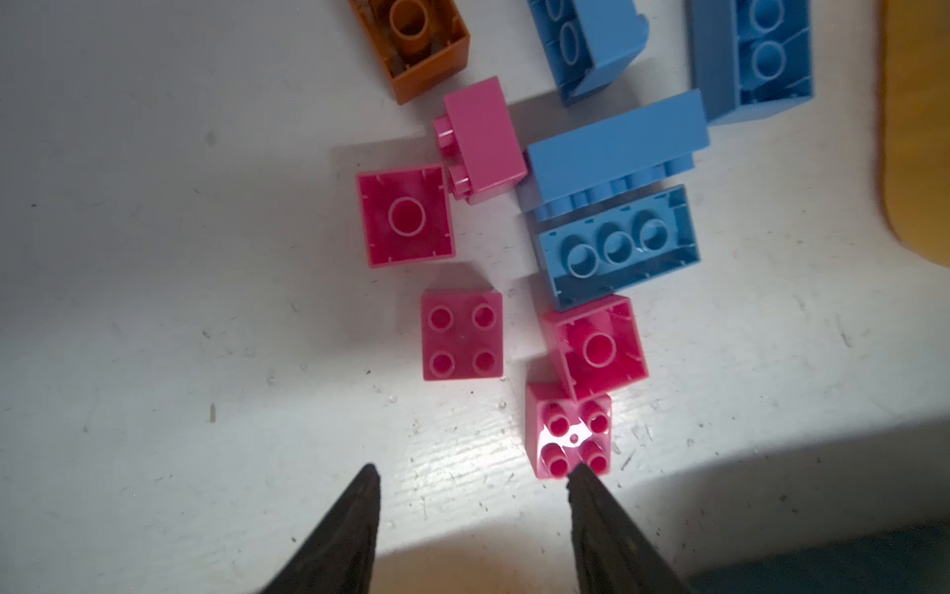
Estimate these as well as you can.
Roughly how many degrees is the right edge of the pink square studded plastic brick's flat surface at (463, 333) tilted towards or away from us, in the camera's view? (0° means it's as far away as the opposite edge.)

4 degrees away from us.

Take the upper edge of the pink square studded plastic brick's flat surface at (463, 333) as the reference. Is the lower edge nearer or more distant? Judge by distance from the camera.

More distant.

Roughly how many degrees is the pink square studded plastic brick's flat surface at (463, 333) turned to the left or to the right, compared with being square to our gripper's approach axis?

5 degrees to the right.

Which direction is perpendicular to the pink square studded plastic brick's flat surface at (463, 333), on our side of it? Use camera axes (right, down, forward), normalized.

(0.10, 0.14, -0.99)

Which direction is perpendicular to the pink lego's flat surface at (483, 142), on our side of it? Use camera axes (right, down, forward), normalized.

(0.07, 0.12, -0.99)

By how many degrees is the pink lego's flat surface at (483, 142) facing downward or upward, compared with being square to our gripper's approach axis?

21 degrees upward.

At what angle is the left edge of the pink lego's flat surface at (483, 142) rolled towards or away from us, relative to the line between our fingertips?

3 degrees towards us.

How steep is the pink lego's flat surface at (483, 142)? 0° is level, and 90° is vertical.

1 degree.

